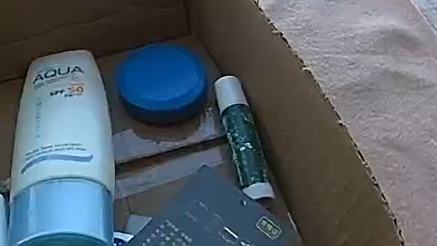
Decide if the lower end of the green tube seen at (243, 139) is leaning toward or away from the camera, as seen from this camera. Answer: Toward the camera
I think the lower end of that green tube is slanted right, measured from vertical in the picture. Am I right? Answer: Yep
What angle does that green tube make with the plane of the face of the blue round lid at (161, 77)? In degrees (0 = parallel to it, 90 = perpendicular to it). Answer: 4°
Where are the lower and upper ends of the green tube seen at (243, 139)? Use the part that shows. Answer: (260, 203) and (223, 76)
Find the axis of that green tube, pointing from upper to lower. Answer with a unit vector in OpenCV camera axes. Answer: (0.24, 0.81, -0.54)
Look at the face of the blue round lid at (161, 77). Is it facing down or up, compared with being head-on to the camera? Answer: Up
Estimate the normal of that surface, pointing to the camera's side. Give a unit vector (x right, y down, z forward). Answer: (0.04, -0.63, -0.78)
